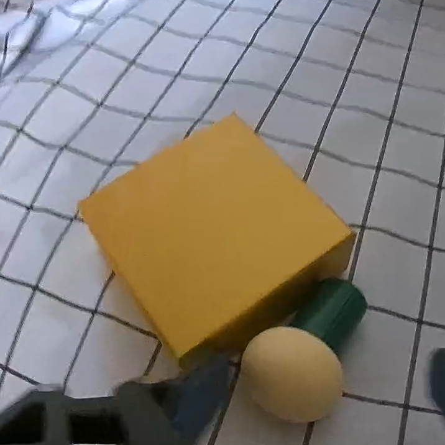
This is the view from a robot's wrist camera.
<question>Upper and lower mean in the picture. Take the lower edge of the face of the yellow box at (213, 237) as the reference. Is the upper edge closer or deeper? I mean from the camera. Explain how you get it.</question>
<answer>Normal (right, down, forward): (-0.09, -0.54, -0.84)
Result: deeper</answer>
